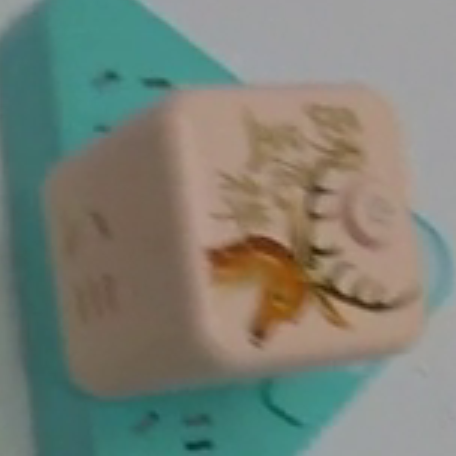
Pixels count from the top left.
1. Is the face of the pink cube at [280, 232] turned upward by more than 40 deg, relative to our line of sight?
no
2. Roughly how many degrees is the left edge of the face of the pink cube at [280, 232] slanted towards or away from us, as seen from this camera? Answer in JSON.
{"direction": "towards", "degrees": 37}
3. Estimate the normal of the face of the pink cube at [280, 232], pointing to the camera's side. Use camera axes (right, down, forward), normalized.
[0.56, -0.22, -0.80]
